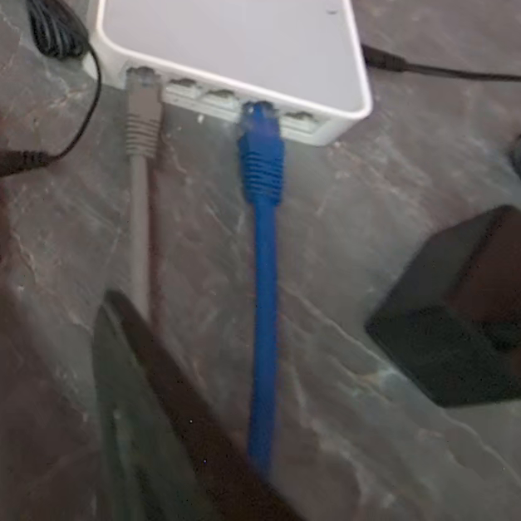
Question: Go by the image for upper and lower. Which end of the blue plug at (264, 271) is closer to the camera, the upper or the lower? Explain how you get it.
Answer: Ends: upper (263, 101); lower (266, 475)
Axis, lower to upper (right, down, forward): (0.08, -0.93, 0.37)
Result: the lower end

